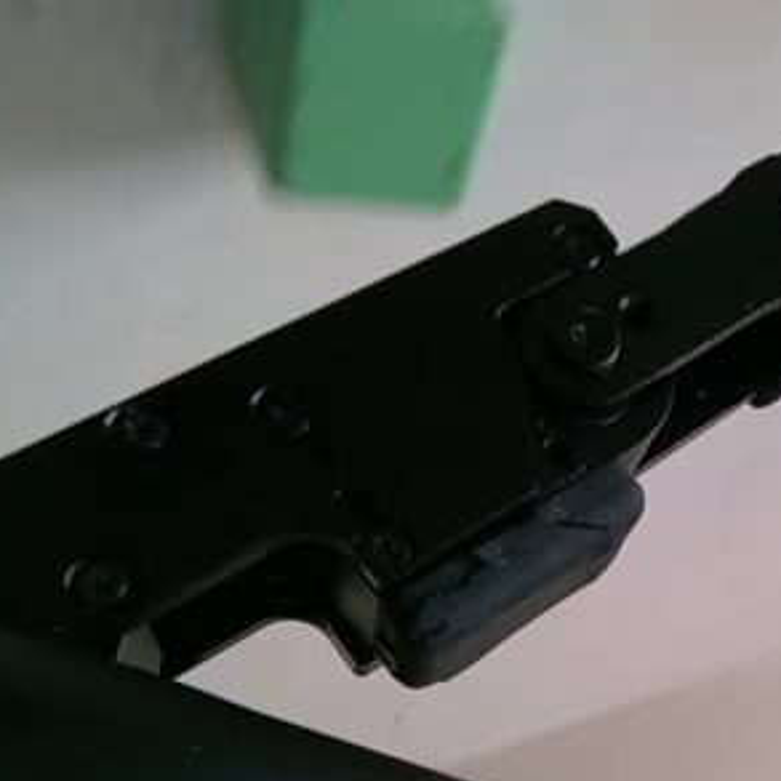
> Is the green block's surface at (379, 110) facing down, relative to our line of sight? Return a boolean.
true
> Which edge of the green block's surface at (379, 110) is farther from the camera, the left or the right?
the right edge
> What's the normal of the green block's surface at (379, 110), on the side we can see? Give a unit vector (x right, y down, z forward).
[0.17, 0.62, -0.76]
